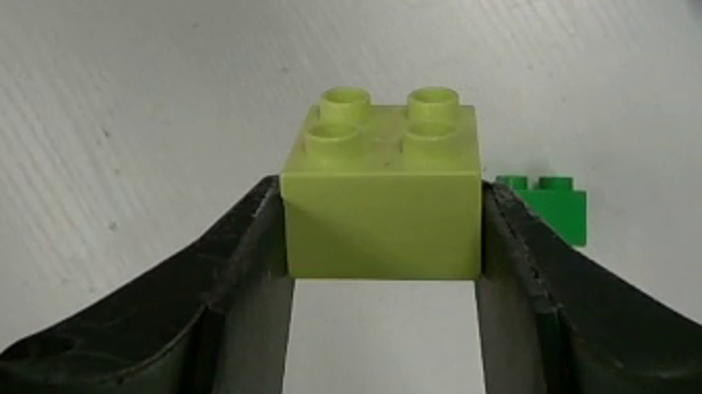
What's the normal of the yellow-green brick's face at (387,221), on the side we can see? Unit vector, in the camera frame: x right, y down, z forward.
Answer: (-0.09, 0.46, -0.88)
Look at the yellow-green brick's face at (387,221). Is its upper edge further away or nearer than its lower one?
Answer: nearer
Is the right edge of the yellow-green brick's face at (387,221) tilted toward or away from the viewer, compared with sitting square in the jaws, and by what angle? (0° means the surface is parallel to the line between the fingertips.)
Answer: toward the viewer by 2°
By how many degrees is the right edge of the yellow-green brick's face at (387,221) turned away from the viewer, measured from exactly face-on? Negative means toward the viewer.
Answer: -3
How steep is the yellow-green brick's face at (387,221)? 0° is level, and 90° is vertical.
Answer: 25°
